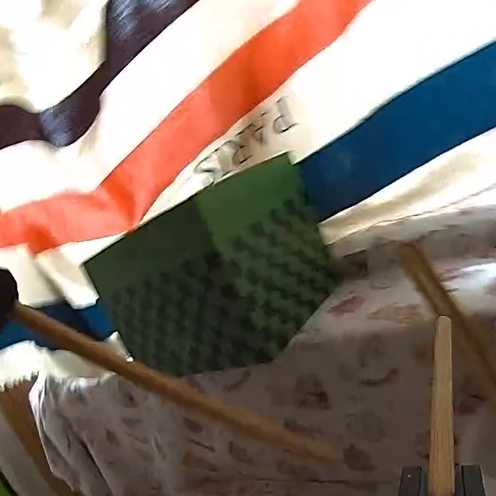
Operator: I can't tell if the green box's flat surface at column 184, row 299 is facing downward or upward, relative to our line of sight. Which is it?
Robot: downward
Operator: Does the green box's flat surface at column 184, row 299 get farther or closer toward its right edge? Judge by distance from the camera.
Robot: closer
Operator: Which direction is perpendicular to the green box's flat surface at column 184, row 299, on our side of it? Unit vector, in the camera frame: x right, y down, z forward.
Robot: x=-0.53, y=0.38, z=-0.75
